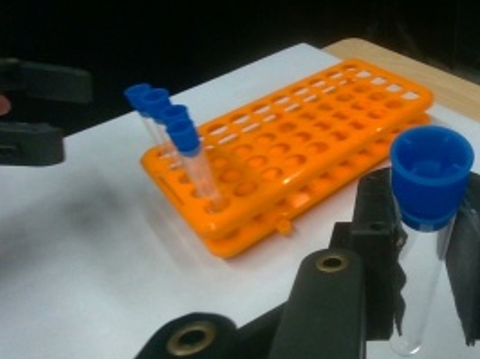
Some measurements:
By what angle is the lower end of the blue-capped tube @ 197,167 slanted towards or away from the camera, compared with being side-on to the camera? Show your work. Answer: Ends: lower 216,211; upper 177,120
Axis, upper to lower (right, down, forward): [0.21, 0.67, 0.72]
Result: 43 deg away.
